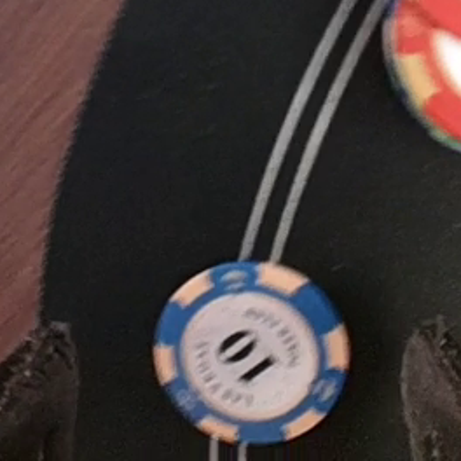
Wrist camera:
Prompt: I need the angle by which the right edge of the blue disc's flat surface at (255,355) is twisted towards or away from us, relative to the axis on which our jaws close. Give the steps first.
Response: Normal (right, down, forward): (-0.29, 0.10, -0.95)
Line between the fingertips: (1.00, 0.00, -0.03)
Result: Towards by 15°

